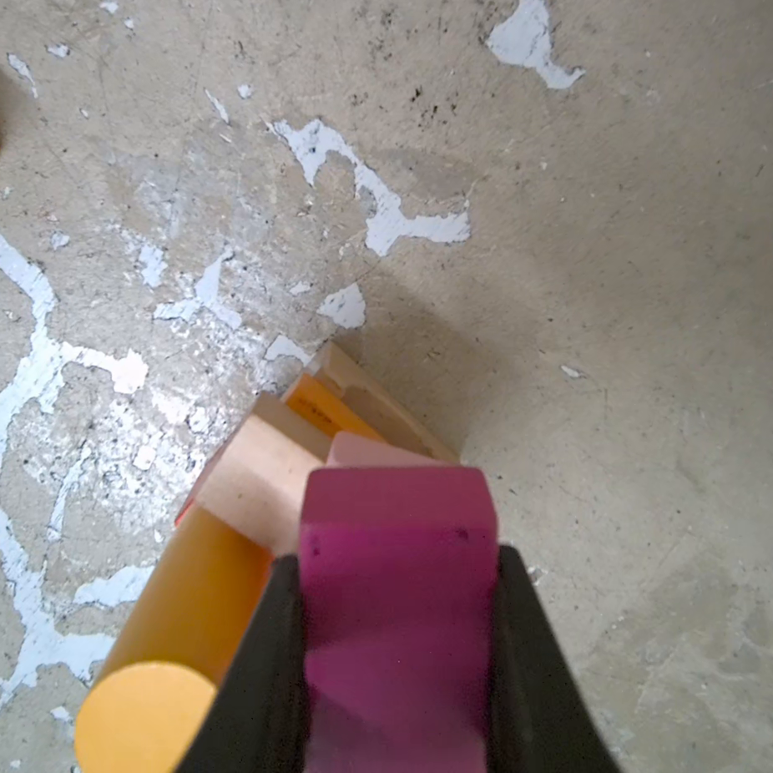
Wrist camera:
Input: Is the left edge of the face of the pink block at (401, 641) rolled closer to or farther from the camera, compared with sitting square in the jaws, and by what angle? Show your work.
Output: Normal (right, down, forward): x=0.03, y=0.34, z=-0.94
Line between the fingertips: x=1.00, y=-0.01, z=0.02
Result: 0°
